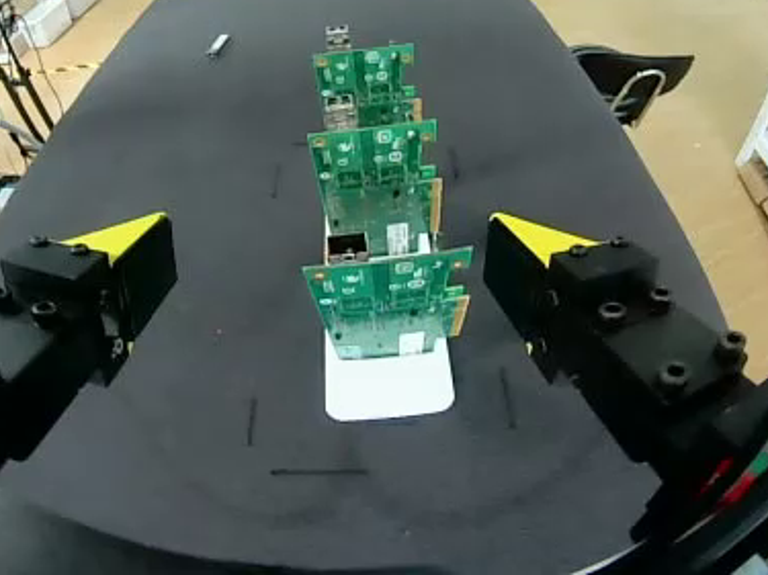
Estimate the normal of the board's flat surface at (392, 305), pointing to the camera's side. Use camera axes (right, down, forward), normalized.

x=0.10, y=0.88, z=-0.47

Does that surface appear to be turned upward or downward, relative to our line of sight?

Down.

